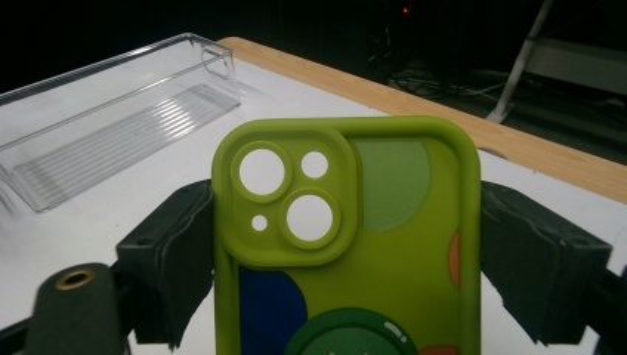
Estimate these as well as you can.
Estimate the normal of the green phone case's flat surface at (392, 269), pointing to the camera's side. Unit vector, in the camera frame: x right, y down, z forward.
(-0.01, 0.01, -1.00)
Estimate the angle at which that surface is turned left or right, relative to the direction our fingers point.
left by 1 degree
